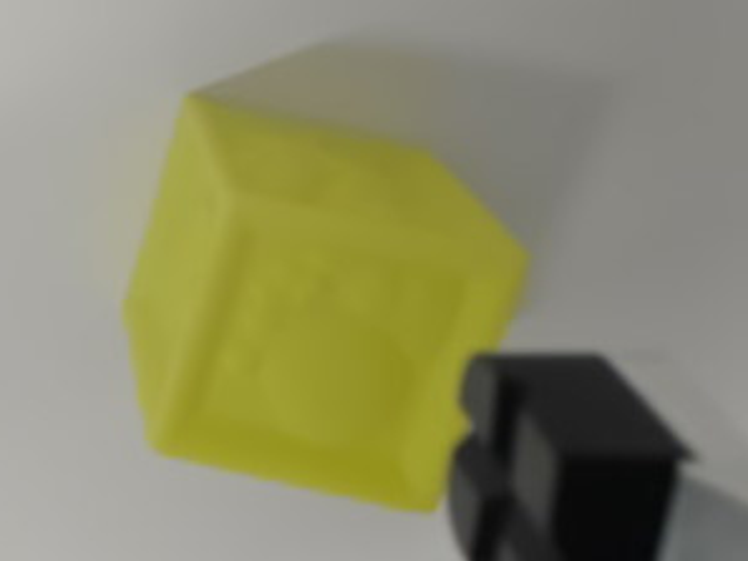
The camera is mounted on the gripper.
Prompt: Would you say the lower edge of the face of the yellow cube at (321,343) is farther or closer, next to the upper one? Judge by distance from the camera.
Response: Farther

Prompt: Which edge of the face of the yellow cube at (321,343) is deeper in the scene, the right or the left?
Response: The right edge

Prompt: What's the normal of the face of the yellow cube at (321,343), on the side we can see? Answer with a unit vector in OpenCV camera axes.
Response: [0.23, 0.45, -0.86]

